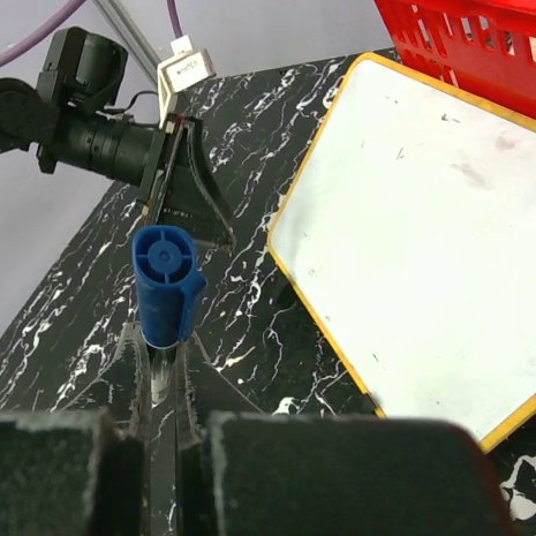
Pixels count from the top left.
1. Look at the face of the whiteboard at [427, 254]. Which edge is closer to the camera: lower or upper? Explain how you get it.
Normal (right, down, forward): [-0.83, -0.13, -0.54]
Result: the lower edge
